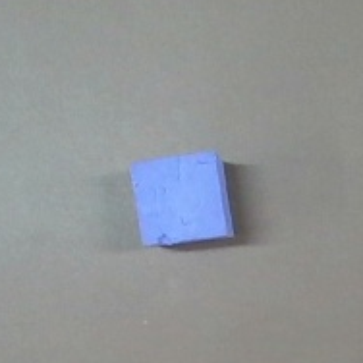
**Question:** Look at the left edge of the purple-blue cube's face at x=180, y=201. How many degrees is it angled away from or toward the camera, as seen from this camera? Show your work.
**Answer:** Normal (right, down, forward): [-0.13, -0.05, -0.99]
Result: 8° away

